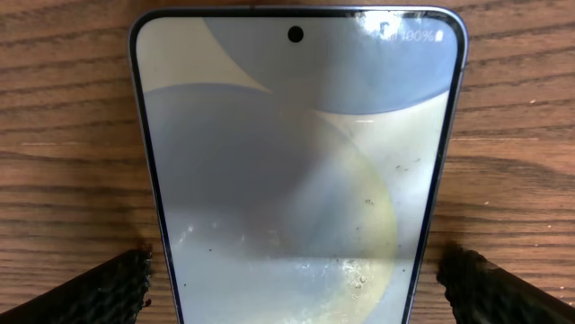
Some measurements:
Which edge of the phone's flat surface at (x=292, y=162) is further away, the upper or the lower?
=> lower
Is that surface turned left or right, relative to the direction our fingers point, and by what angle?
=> 1 degree left
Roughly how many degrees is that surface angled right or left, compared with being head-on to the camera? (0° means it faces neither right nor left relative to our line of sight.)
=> 0 degrees
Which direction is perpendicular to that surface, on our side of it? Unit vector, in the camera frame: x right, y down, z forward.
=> [-0.02, 0.35, -0.94]
